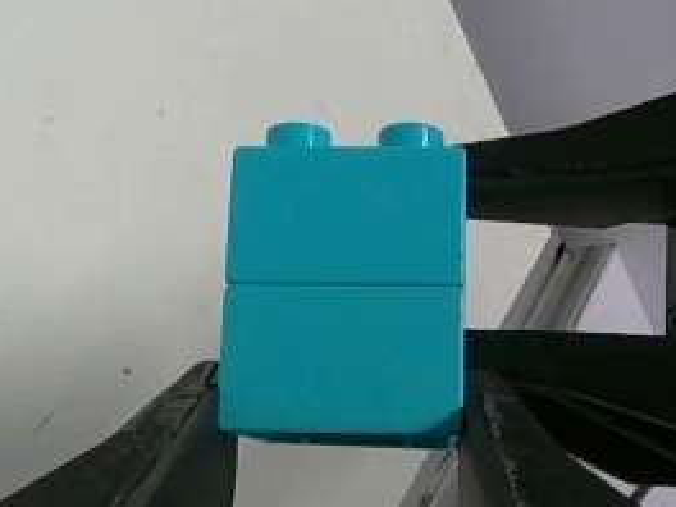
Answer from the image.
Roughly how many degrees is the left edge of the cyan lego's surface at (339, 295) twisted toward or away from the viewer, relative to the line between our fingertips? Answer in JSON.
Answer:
{"direction": "away", "degrees": 1}
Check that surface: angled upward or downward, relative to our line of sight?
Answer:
up
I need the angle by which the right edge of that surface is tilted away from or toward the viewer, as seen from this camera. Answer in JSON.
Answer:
{"direction": "toward", "degrees": 5}
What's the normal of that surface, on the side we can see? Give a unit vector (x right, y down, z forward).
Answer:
[-0.08, -0.24, -0.97]
